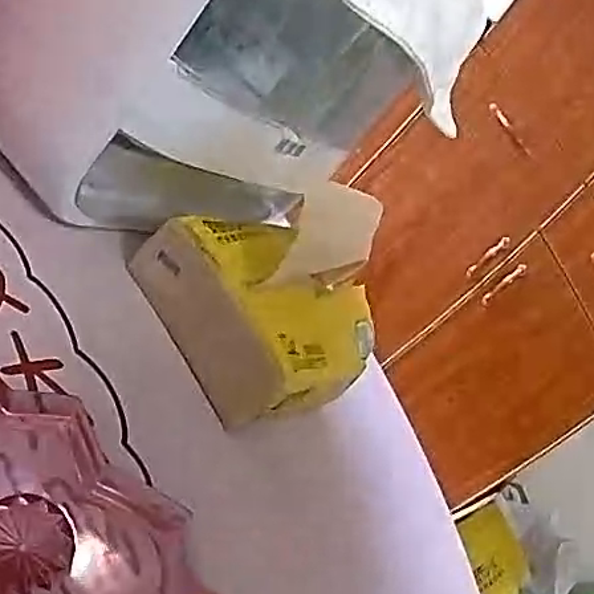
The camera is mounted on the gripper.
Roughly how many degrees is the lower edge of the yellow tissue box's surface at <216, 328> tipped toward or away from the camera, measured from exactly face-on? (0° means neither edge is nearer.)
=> 4° away from the camera
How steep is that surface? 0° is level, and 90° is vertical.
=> 88°
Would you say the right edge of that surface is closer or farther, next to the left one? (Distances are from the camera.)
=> closer
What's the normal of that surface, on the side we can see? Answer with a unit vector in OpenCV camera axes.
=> [-0.37, 0.02, -0.93]
